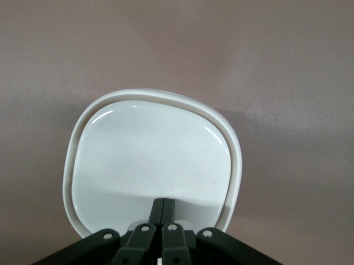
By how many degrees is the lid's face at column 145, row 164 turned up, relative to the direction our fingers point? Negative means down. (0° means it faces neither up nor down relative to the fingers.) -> -3
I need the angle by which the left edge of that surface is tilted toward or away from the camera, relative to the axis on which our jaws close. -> 3 degrees away
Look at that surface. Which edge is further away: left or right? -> left
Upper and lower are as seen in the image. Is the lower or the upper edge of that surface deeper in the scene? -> lower
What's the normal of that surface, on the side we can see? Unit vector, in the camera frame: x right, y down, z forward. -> [-0.08, 0.18, -0.98]
